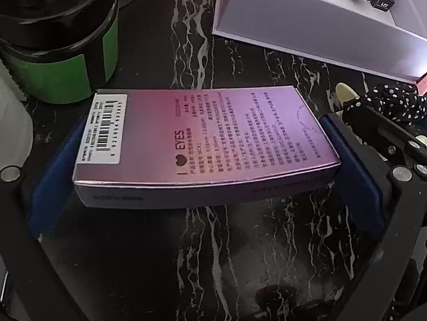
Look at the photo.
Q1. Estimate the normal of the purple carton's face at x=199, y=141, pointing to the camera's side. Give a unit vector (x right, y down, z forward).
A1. [0.08, -0.62, -0.78]

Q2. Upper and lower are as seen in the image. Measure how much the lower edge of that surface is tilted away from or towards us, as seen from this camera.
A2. Towards by 42 deg.

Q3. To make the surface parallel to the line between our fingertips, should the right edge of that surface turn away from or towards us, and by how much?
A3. Turn it towards us by 2 deg.

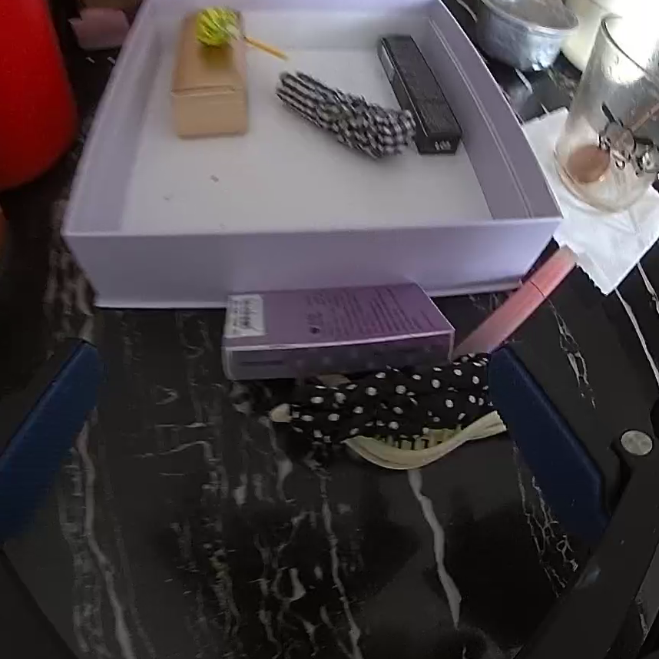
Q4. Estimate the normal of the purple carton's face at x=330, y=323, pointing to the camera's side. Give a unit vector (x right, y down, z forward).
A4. [0.01, -0.86, -0.51]

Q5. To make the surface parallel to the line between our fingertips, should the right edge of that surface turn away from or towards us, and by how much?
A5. Turn it away from us by 2 deg.

